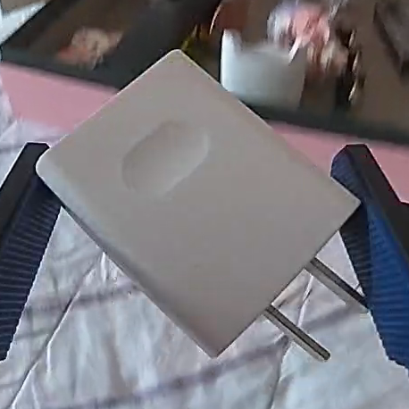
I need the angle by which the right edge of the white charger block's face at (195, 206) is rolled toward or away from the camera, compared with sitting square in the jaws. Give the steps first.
Normal (right, down, forward): x=0.00, y=-0.27, z=-0.96
Line between the fingertips: x=1.00, y=0.00, z=0.03
Result: toward the camera by 1 degree
